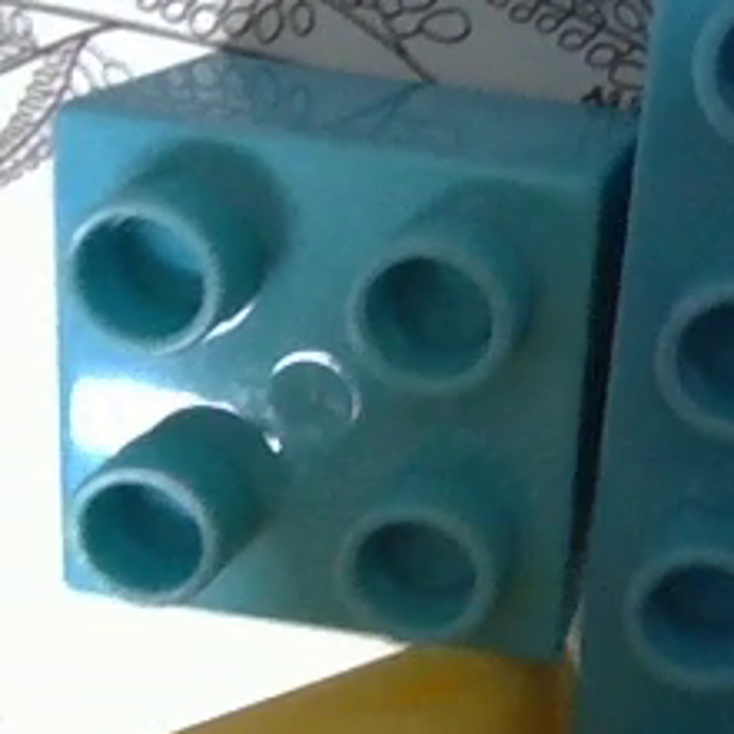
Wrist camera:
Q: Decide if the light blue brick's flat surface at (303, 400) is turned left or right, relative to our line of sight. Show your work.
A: Normal (right, down, forward): x=-0.35, y=0.33, z=-0.88
Result: left
